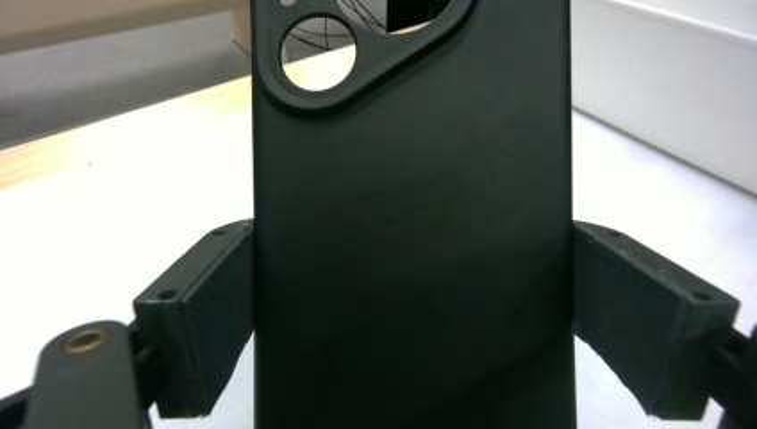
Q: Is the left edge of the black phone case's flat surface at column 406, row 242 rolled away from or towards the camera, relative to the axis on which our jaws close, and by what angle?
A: 1 deg away.
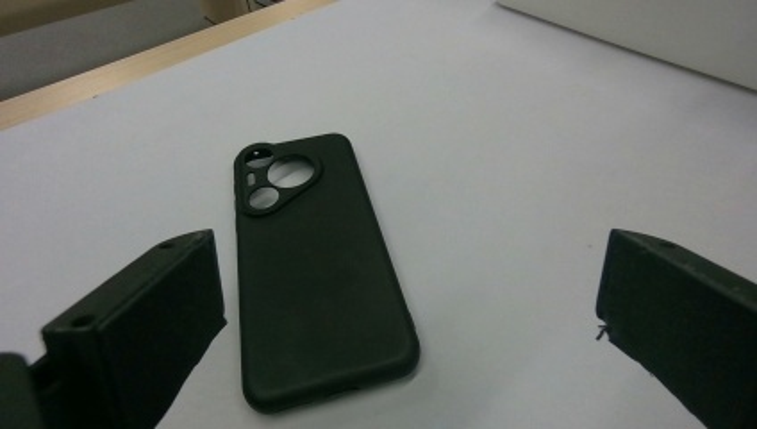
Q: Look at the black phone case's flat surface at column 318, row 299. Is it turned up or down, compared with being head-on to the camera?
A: Up.
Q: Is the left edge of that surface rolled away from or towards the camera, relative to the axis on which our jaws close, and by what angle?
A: 0 deg.
